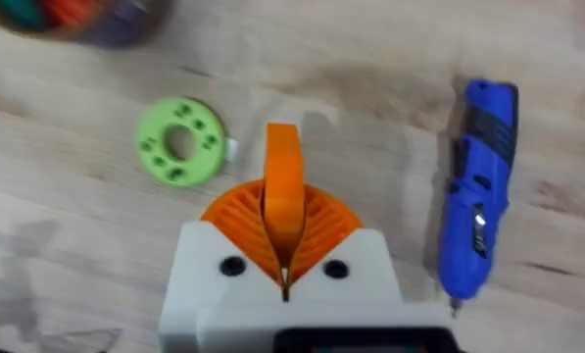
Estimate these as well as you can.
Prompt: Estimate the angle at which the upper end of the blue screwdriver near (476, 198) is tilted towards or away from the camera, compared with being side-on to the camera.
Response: 7 degrees towards the camera

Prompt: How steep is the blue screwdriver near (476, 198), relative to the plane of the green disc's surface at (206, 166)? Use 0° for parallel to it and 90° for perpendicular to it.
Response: 4 degrees

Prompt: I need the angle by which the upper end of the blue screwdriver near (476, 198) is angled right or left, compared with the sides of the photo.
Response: 11 degrees right

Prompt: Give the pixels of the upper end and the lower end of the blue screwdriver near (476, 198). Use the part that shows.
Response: (499, 79) and (454, 316)

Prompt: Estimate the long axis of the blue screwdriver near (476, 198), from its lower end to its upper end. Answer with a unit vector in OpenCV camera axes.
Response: [0.12, -0.98, -0.13]

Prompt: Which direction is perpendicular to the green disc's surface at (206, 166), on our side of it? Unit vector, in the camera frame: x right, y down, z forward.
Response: [-0.03, 0.20, -0.98]

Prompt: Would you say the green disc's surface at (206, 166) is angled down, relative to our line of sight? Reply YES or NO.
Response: YES

